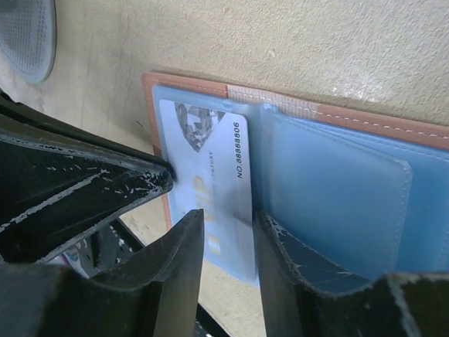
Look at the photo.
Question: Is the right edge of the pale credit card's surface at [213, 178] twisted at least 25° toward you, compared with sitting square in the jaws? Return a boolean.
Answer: true

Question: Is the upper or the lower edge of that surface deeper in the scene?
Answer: lower

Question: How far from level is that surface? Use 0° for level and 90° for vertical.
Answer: 3°

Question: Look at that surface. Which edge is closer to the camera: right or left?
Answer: right

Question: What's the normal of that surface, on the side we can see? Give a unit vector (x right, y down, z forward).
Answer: (-0.65, 0.38, -0.65)

